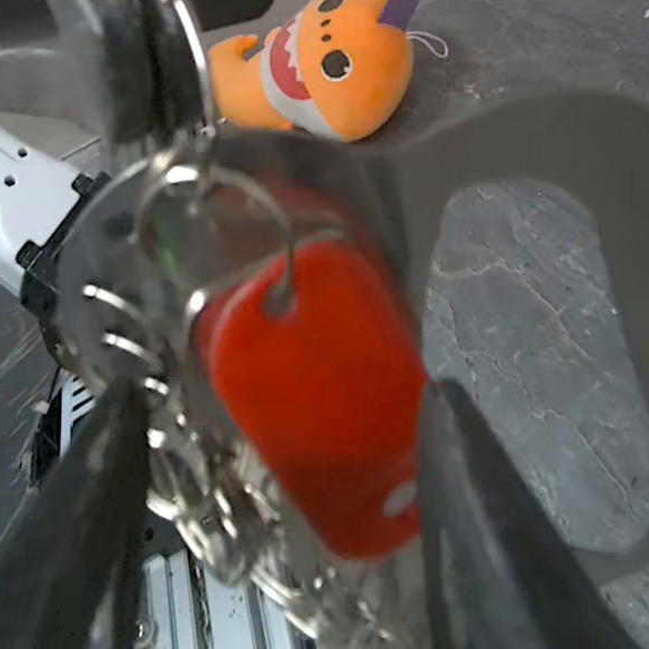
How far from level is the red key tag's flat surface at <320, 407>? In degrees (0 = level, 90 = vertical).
72°
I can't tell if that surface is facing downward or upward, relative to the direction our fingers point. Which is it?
up
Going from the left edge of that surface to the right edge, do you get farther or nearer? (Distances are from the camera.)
farther
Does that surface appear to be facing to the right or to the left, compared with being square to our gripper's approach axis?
right
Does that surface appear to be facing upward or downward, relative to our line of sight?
down
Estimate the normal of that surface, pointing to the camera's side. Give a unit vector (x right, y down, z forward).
x=0.22, y=0.47, z=-0.85
